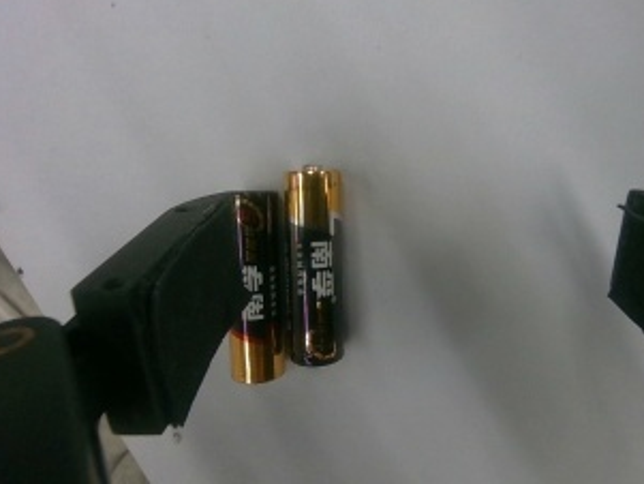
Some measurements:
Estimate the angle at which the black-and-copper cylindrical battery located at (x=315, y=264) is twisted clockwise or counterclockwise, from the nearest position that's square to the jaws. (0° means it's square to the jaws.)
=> counterclockwise by 1 degree
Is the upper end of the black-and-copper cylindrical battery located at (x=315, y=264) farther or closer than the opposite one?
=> closer
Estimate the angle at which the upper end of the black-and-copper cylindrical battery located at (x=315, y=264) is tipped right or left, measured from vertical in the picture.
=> left by 2 degrees
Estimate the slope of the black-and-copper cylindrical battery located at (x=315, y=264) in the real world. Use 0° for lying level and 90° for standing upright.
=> 2 degrees
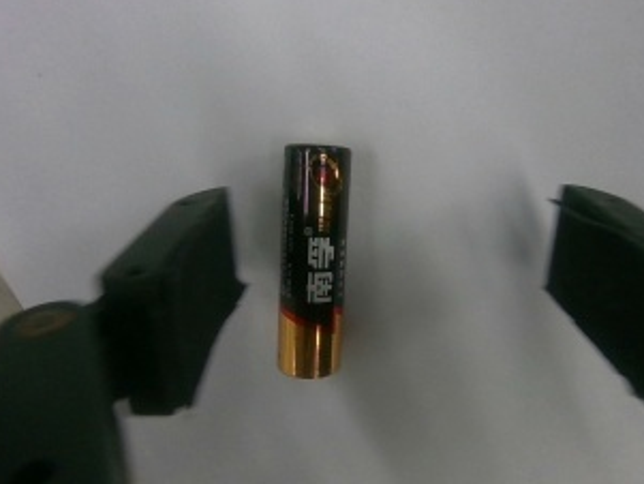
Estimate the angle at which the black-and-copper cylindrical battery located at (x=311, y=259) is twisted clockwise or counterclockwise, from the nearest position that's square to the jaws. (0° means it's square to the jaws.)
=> clockwise by 4 degrees
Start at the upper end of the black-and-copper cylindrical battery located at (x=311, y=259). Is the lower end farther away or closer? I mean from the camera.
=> farther away
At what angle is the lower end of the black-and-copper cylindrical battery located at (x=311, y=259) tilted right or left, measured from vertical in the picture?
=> left by 3 degrees
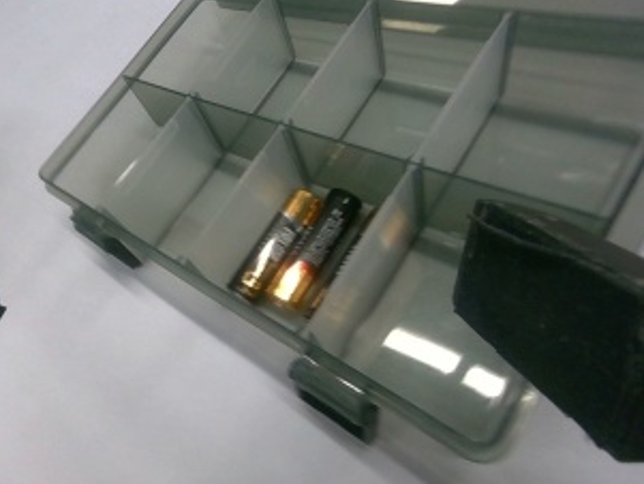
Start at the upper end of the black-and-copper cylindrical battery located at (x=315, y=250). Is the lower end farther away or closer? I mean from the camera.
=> closer
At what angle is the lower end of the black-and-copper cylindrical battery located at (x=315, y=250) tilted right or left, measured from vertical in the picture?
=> left by 34 degrees
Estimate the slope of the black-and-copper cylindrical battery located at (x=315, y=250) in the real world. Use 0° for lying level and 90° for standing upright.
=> 0 degrees
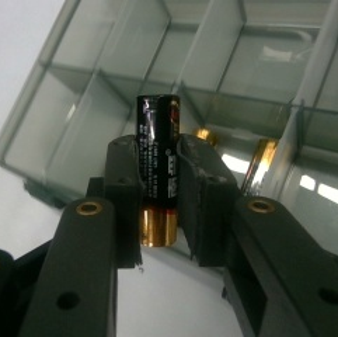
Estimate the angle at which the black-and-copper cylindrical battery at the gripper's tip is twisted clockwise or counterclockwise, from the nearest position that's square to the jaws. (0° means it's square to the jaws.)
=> counterclockwise by 4 degrees
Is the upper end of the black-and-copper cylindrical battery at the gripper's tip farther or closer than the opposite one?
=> closer
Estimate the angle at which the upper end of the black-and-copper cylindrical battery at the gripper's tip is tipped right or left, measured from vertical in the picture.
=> left by 2 degrees
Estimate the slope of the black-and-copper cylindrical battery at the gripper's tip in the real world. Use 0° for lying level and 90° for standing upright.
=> 34 degrees
